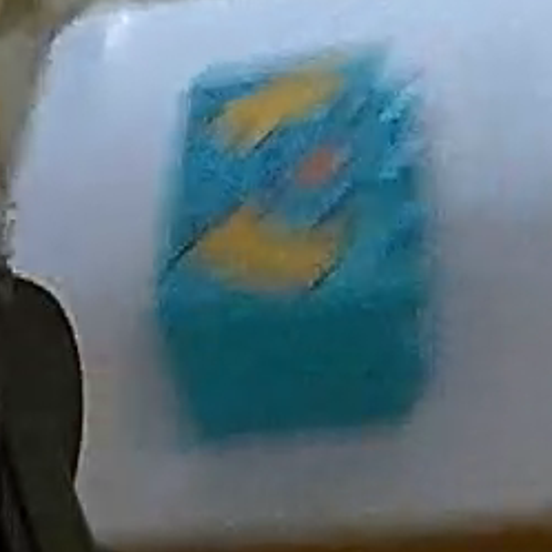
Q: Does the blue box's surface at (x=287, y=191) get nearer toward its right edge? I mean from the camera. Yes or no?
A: Yes
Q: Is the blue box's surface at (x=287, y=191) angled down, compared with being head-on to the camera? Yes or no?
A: No
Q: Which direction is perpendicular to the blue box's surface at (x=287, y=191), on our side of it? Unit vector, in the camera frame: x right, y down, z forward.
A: [-0.19, -0.71, -0.68]
